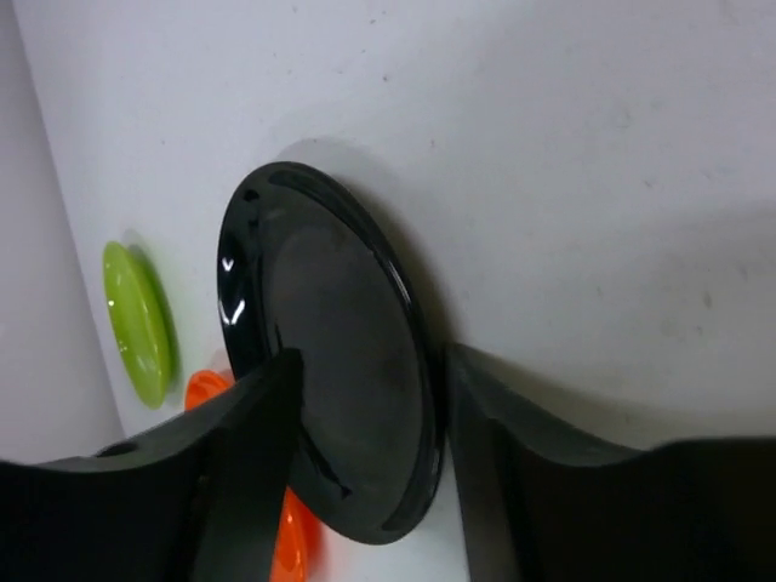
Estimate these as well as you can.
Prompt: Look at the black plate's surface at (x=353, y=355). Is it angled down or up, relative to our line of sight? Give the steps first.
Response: Normal (right, down, forward): (-0.75, 0.21, -0.63)
Result: Down

